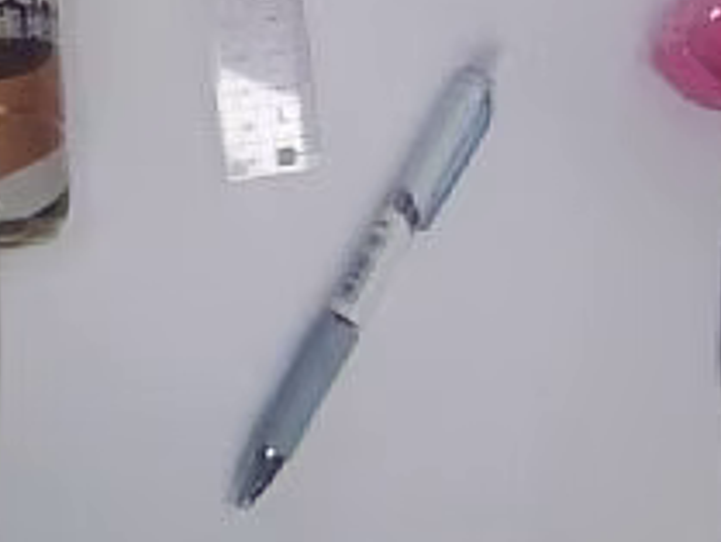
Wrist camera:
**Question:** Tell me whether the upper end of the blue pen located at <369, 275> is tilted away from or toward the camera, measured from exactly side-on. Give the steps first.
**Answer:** Ends: upper <493, 63>; lower <237, 503>
Axis, lower to upper (right, down, forward): (0.51, -0.84, 0.20)
Result: Away from the camera.

